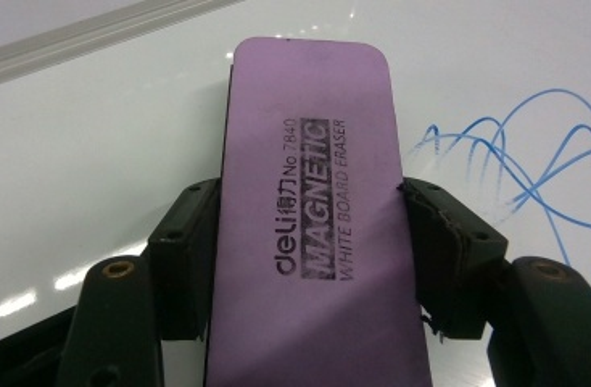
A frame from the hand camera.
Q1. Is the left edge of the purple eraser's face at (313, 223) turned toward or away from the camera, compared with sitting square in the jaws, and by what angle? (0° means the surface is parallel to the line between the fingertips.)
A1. toward the camera by 3 degrees

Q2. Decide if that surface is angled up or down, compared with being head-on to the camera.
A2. up

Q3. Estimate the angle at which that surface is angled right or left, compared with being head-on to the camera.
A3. right by 9 degrees

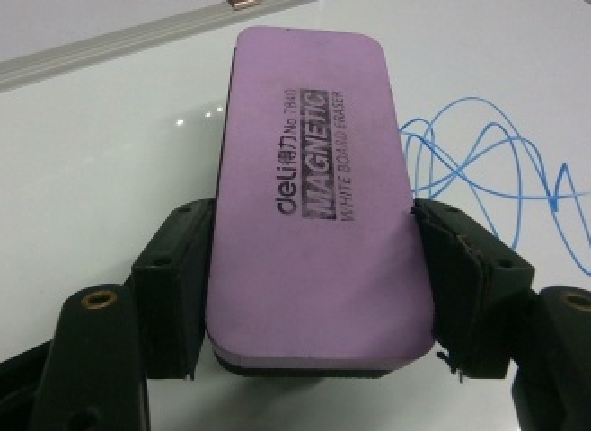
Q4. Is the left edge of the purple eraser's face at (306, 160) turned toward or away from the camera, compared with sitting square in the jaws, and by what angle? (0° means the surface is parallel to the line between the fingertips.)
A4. toward the camera by 4 degrees

